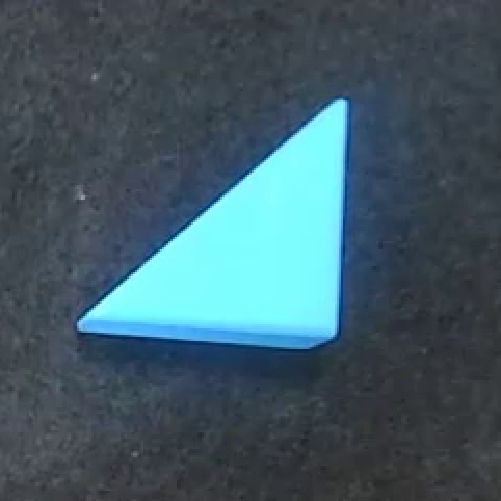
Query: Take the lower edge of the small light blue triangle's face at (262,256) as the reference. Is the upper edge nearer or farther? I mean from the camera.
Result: farther
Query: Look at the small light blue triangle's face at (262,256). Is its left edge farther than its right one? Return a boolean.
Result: false
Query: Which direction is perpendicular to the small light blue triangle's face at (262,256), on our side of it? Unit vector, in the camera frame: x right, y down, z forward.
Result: [0.40, -0.20, -0.89]
